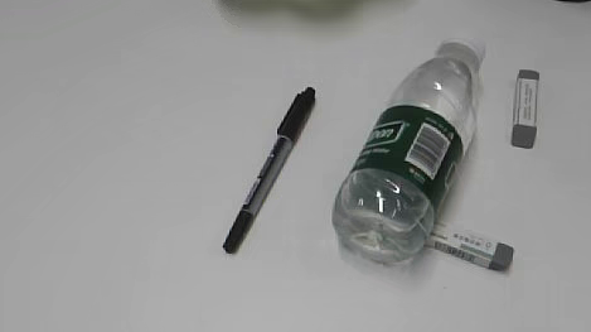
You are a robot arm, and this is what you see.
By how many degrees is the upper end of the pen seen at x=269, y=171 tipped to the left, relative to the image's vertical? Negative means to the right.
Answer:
-27
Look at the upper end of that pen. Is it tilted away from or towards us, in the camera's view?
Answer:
Away from us.
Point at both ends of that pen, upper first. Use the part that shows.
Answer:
x=312, y=88 and x=227, y=253
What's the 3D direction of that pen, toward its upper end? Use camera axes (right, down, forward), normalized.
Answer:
[0.38, -0.75, 0.55]
